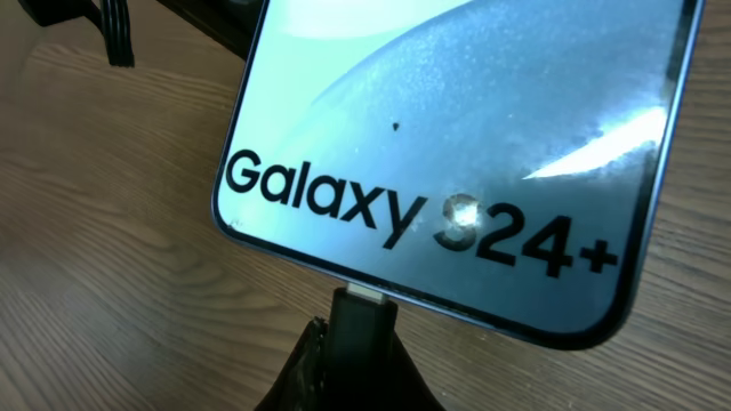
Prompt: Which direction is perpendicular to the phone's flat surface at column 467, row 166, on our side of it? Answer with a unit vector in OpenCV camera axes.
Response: (-0.24, -0.08, -0.97)

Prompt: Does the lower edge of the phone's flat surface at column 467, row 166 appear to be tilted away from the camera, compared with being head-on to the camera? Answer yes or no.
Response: no

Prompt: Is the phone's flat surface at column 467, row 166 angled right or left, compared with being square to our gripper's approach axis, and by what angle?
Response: left by 16 degrees

